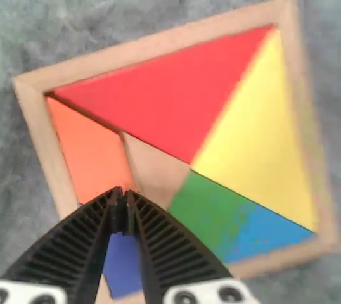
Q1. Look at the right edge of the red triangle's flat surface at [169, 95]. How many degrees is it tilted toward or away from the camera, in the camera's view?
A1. 7 degrees away.

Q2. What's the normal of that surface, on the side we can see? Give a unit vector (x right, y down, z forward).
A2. x=0.13, y=0.11, z=-0.98

